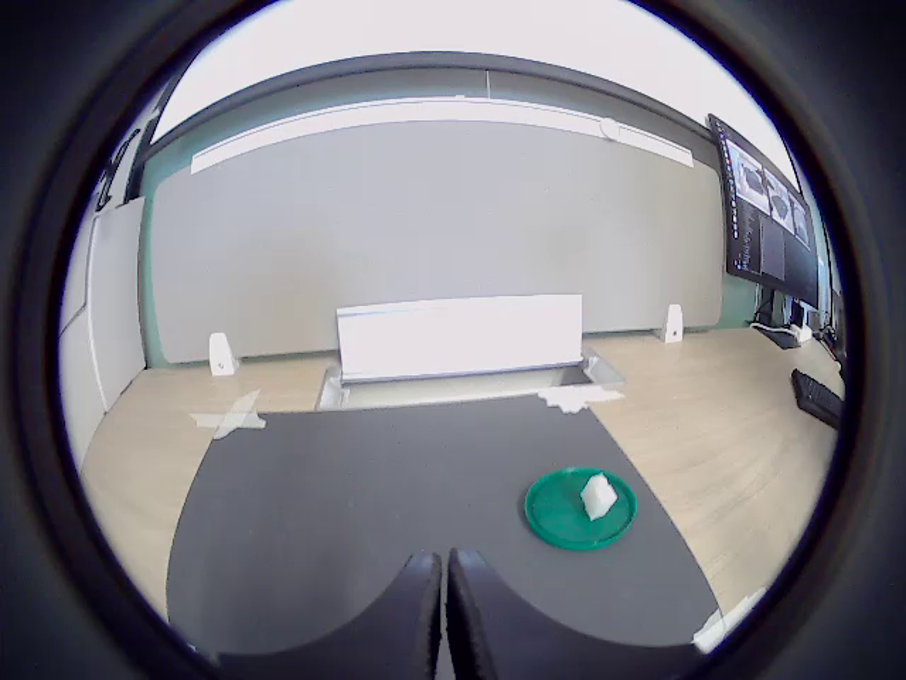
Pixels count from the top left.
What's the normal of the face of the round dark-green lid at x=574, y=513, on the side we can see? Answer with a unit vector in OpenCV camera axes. [-0.03, -0.92, -0.38]
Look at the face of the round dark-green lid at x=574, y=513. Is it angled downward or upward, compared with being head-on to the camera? up
